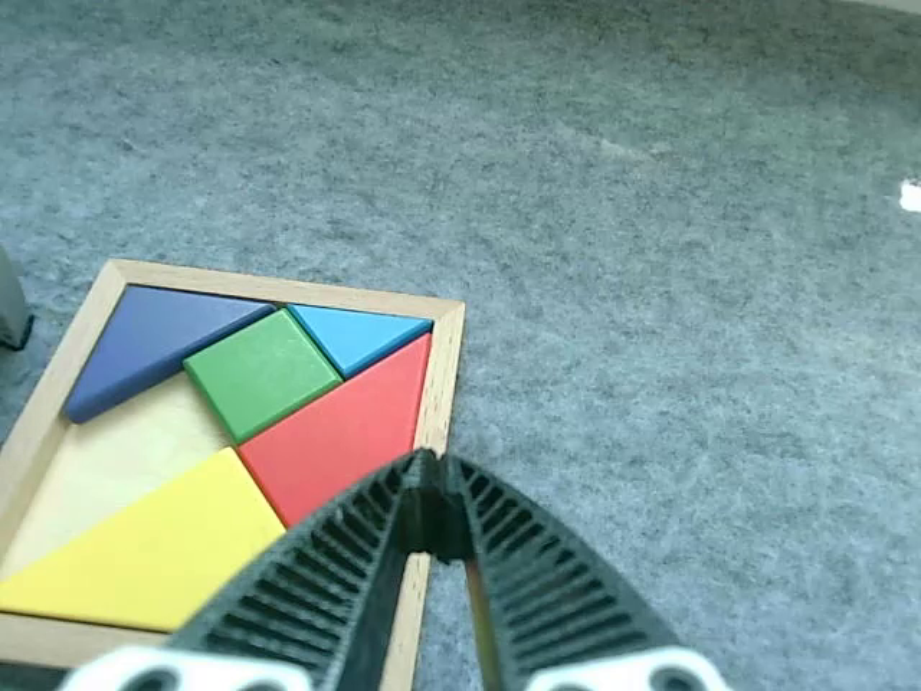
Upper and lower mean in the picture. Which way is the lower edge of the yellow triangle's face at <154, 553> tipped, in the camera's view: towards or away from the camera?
towards the camera
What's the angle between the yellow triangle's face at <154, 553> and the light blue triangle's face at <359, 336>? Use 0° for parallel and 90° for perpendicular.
2°
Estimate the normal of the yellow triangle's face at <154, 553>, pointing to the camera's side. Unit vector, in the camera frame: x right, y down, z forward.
[0.05, -0.56, -0.83]
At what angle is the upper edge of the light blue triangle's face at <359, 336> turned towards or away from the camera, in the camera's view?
37° away from the camera
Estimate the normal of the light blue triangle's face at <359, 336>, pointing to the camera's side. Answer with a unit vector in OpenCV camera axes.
[0.06, -0.59, -0.80]
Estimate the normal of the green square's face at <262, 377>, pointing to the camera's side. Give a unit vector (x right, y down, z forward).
[0.05, -0.57, -0.82]
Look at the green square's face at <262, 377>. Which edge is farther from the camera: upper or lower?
the upper edge
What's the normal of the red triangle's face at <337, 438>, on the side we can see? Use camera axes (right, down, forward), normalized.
[0.06, -0.56, -0.83]
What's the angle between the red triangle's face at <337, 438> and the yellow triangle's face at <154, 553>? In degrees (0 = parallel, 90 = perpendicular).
1°
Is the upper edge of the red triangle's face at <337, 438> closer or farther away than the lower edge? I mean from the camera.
farther away
